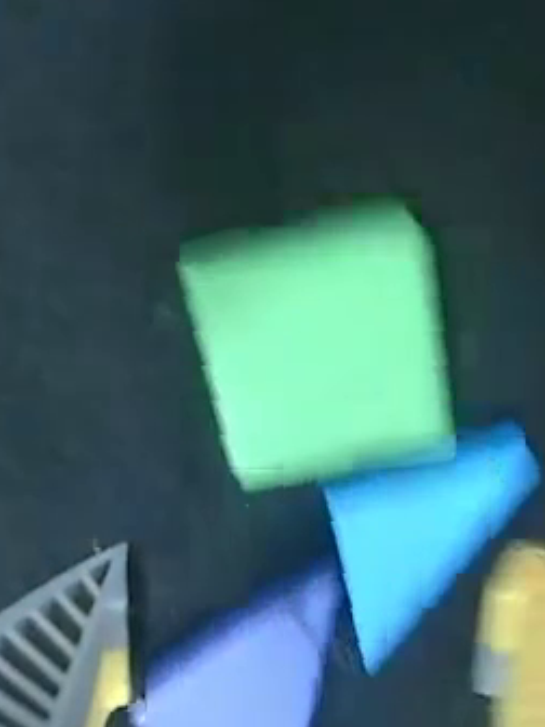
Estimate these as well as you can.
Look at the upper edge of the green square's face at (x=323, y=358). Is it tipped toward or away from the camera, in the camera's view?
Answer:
toward
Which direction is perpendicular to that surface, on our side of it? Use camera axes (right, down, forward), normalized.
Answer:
[0.09, 0.38, -0.92]
